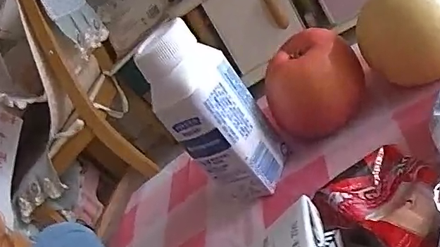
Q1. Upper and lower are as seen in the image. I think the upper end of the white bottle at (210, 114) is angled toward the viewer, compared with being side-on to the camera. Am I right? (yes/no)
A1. yes

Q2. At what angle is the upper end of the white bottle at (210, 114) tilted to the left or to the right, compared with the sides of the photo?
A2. 36° left

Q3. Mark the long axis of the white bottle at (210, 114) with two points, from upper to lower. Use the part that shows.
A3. (154, 32) and (272, 193)

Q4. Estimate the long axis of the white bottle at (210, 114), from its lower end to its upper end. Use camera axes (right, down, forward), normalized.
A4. [-0.60, -0.73, -0.32]

